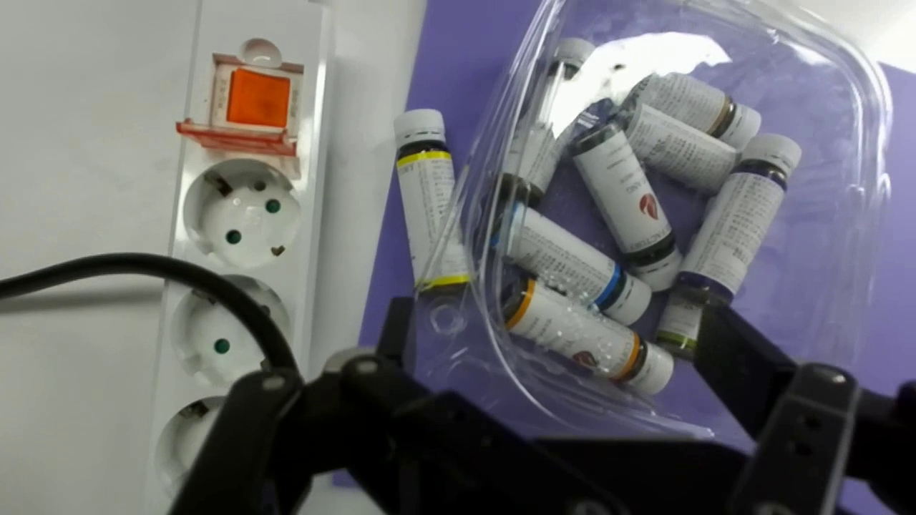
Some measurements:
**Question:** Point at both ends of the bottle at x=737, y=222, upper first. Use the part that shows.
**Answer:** x=782, y=136 and x=696, y=302

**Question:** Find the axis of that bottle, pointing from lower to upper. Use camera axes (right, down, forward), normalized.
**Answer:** x=0.52, y=-0.84, z=0.16

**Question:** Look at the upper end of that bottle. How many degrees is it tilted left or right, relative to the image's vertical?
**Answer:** Right by 27°

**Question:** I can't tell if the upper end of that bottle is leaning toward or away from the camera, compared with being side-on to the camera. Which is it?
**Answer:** Away from the camera

